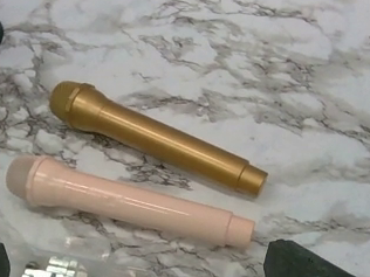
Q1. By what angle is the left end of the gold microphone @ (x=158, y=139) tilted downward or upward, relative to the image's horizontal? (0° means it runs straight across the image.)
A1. up by 24°

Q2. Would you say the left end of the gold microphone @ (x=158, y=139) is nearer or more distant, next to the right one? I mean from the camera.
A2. more distant

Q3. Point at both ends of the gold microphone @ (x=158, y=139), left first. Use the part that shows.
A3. (x=52, y=93) and (x=262, y=185)

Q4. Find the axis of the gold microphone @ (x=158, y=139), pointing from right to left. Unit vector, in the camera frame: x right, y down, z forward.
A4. [-0.88, -0.38, 0.28]

